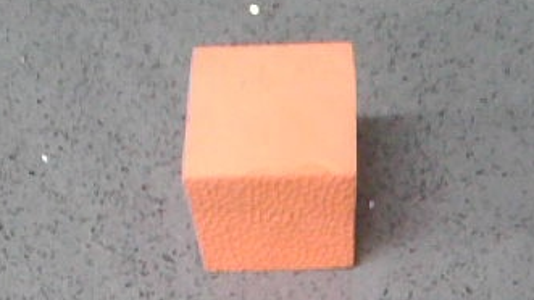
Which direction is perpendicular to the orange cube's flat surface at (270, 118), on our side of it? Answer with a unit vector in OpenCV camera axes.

(-0.07, -0.66, -0.75)

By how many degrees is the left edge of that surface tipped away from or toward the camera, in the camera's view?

away from the camera by 5 degrees

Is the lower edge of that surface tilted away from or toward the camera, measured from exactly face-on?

toward the camera

